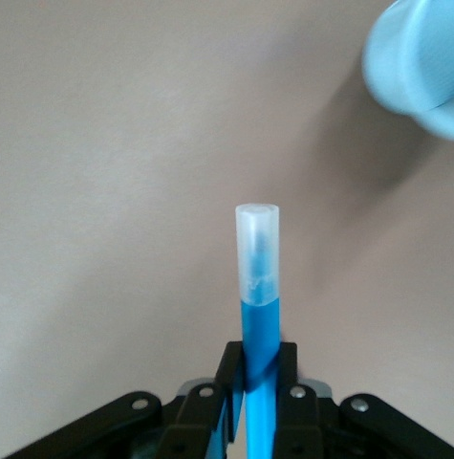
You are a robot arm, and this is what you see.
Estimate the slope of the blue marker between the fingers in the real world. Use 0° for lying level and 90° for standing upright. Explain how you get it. Ends: upper x=256, y=204; lower x=263, y=458
Axis, lower to upper (right, down, forward): (-0.05, -0.97, -0.22)
Up: (-0.11, 0.38, -0.92)
Result: 9 degrees.
